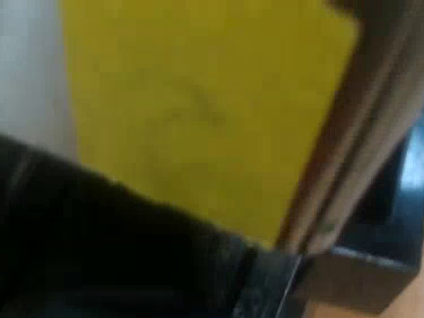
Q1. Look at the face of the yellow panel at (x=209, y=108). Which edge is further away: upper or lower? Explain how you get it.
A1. Normal (right, down, forward): [-0.29, 0.76, -0.58]
Result: Lower

